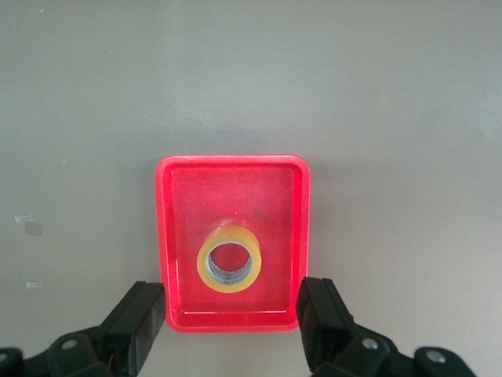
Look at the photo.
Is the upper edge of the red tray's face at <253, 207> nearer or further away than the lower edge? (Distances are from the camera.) Nearer.
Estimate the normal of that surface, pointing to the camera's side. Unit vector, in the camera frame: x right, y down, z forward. x=0.00, y=0.18, z=-0.98
